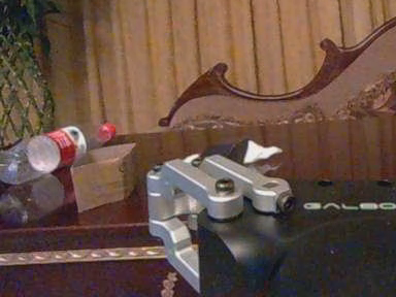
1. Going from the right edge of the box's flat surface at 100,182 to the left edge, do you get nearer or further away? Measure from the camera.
Nearer
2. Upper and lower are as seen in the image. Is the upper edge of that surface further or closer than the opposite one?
Closer
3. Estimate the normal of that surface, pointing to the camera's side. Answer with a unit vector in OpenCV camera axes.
x=0.35, y=0.29, z=-0.89
